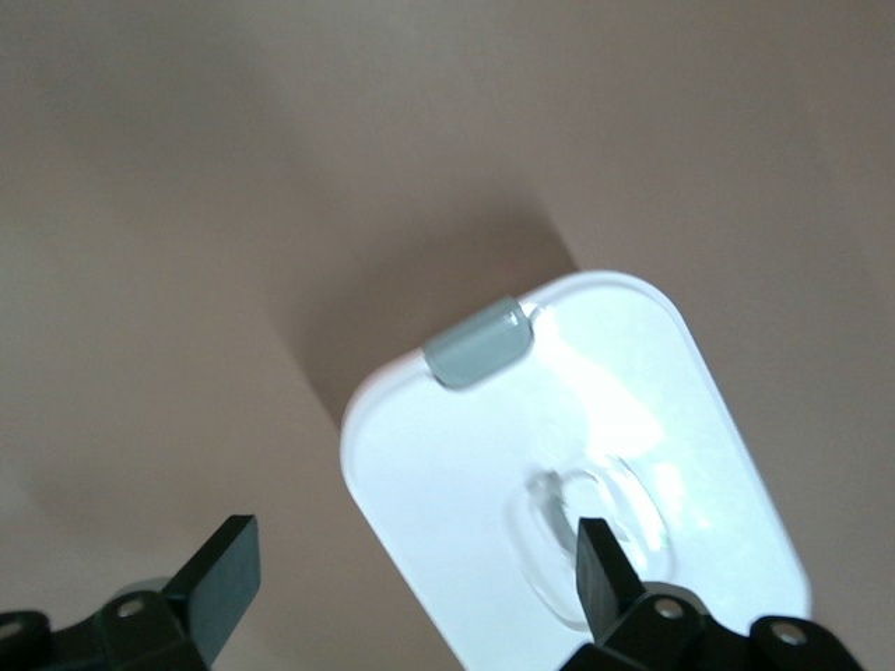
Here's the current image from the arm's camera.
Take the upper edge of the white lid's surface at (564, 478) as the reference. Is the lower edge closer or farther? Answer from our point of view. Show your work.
Normal (right, down, forward): [0.05, 0.21, -0.98]
Result: Farther.
